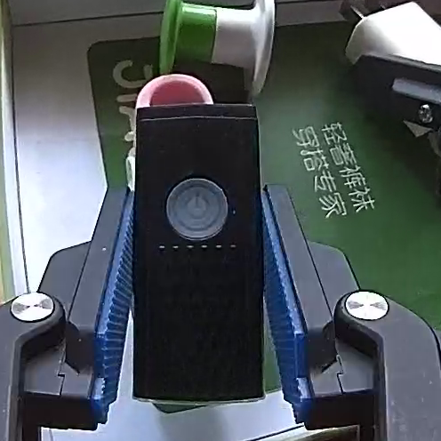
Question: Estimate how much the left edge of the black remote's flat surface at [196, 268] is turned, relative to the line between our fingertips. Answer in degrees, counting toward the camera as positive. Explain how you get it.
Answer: Normal (right, down, forward): (0.03, -0.17, -0.99)
Line between the fingertips: (1.00, -0.01, 0.07)
Result: -2

